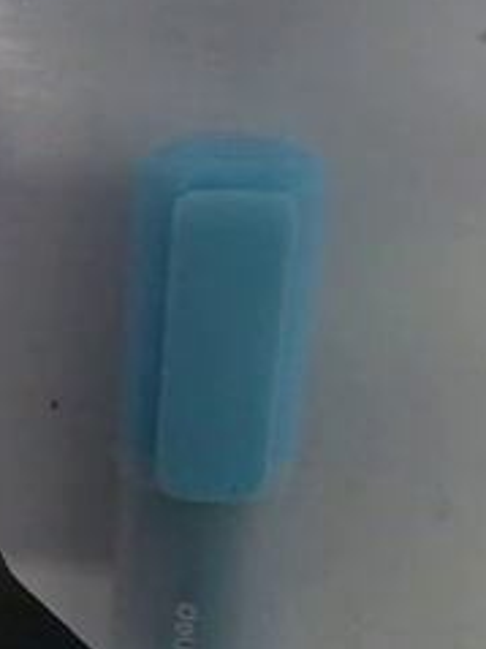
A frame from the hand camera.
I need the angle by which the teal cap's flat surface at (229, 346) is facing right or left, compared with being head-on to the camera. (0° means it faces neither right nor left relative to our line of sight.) 8° right
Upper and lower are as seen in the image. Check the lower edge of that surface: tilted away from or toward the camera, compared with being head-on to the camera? Away from the camera
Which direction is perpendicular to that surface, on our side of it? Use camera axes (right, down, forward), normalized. x=0.14, y=0.28, z=-0.95
